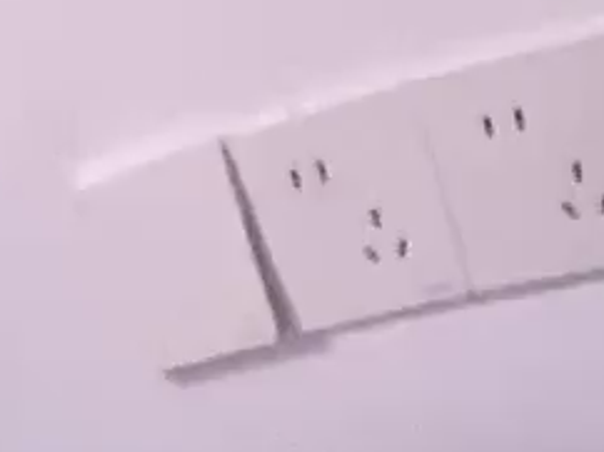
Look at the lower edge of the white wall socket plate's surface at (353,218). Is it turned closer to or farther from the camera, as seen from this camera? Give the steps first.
Normal (right, down, forward): [-0.46, 0.38, -0.80]
Result: farther
